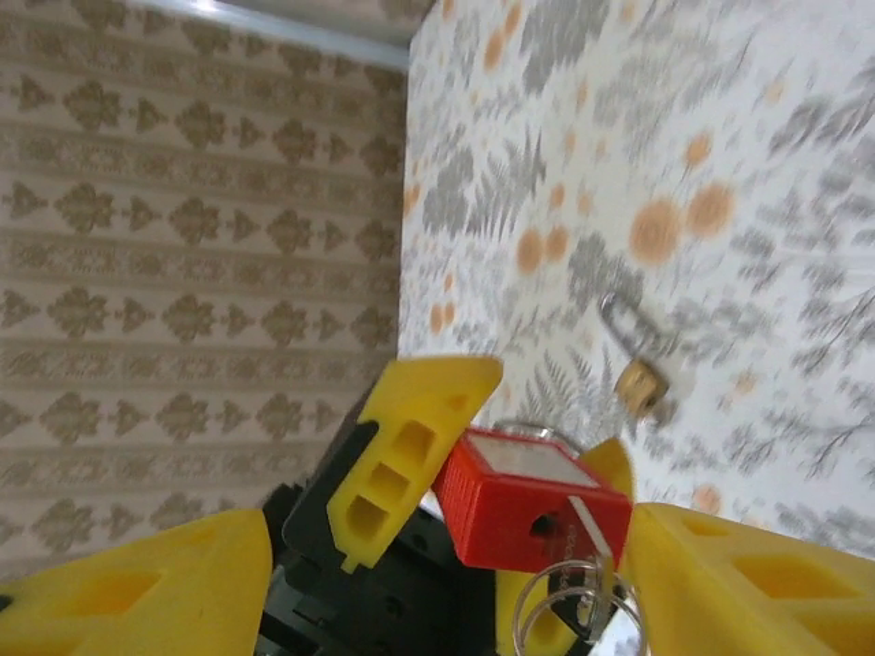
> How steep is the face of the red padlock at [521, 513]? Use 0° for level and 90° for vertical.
76 degrees.
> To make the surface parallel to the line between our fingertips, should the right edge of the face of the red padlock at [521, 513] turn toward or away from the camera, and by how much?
Turn it 8 degrees toward the camera.
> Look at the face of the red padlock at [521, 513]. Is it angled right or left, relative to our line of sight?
Right.
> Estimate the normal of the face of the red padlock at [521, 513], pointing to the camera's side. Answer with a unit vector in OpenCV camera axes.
x=0.14, y=0.07, z=-0.99
